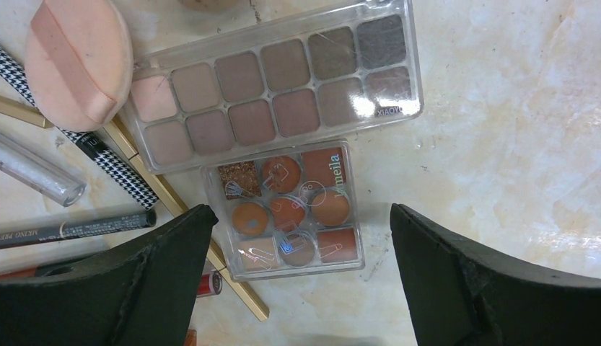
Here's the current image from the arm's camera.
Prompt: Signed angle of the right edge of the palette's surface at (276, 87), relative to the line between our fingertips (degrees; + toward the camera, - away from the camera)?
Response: 4

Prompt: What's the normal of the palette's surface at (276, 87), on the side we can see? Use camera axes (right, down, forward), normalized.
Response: (-0.07, 0.27, -0.96)

